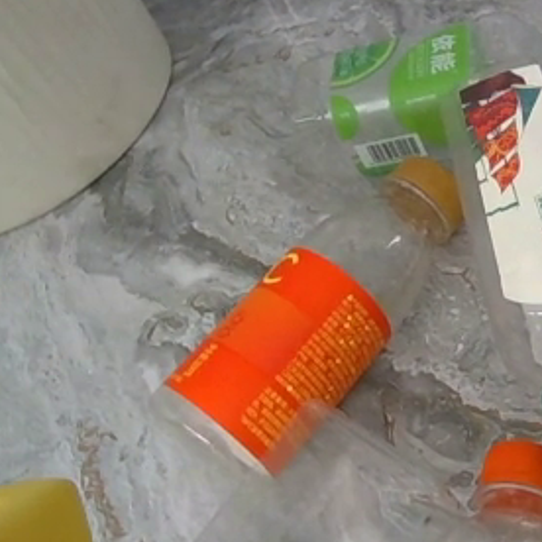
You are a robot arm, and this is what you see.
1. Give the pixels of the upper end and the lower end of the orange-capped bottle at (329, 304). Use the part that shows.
(452, 175) and (195, 443)
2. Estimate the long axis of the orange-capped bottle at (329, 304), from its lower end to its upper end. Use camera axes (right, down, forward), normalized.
x=0.66, y=-0.63, z=0.40
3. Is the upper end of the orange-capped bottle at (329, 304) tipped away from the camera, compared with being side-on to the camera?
yes
